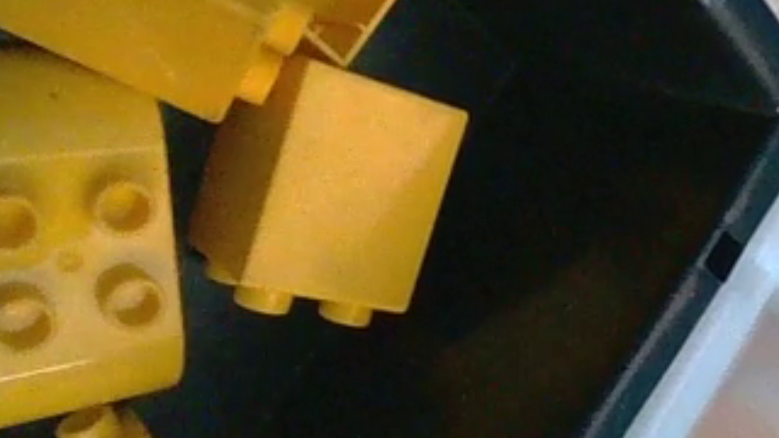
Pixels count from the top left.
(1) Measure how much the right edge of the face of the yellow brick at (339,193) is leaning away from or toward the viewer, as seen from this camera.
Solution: away by 21 degrees
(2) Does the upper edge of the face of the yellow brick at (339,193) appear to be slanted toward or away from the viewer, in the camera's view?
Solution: toward
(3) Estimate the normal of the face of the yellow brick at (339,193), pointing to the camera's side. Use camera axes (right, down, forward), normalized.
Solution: x=0.40, y=0.22, z=-0.89
